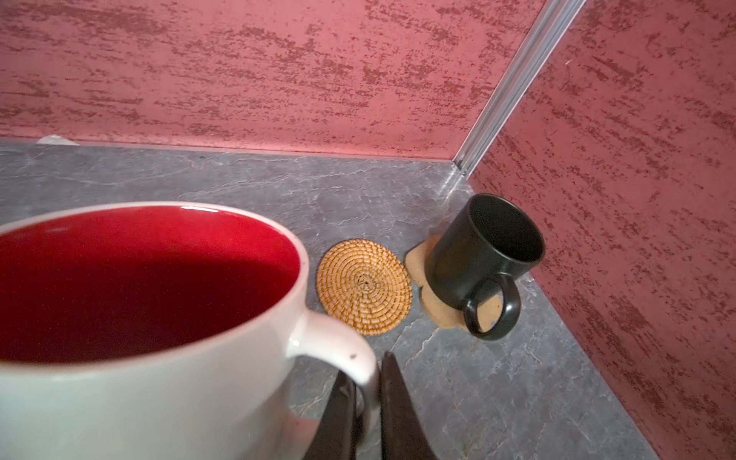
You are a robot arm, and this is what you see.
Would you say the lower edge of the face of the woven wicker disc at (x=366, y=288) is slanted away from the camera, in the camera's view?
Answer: Nope
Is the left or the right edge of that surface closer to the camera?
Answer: The left edge
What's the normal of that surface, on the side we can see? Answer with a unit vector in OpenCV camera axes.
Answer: (0.26, -0.62, -0.73)
